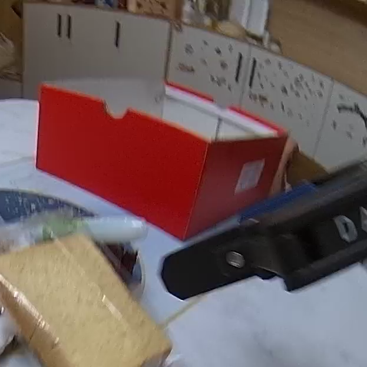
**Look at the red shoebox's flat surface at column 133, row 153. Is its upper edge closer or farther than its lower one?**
closer

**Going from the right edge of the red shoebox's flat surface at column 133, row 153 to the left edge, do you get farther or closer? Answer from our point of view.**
farther

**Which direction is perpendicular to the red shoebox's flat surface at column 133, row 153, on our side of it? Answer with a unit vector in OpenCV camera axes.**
[-0.47, 0.17, -0.86]

